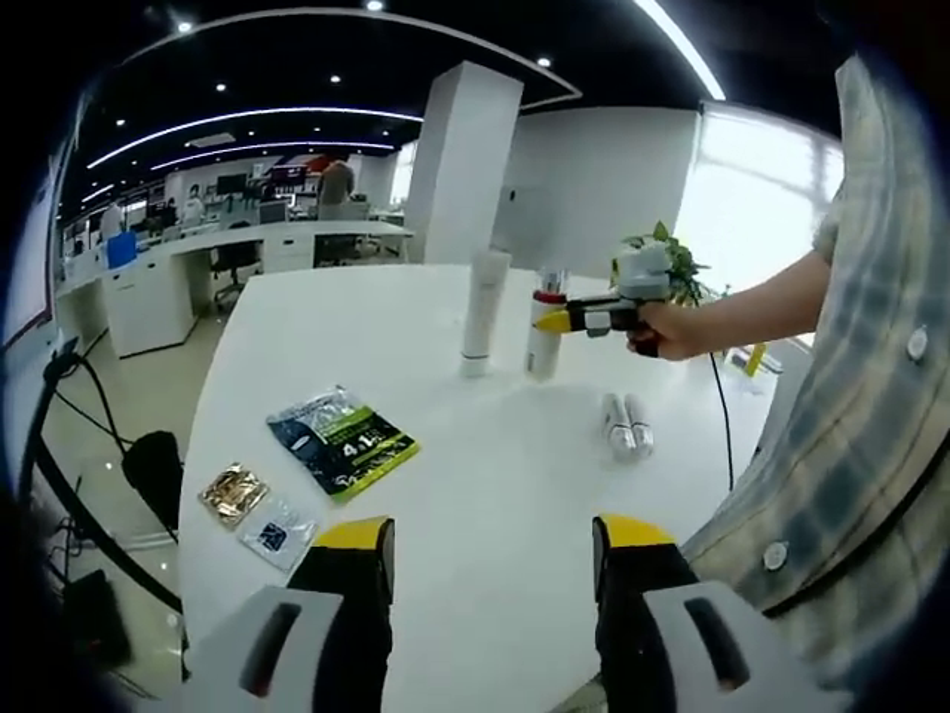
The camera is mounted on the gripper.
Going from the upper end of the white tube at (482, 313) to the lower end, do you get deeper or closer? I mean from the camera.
deeper
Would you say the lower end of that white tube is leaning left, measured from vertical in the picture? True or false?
true
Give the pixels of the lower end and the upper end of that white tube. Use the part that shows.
(470, 376) and (494, 251)
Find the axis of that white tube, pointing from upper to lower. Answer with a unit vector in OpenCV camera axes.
(-0.17, 0.91, 0.38)
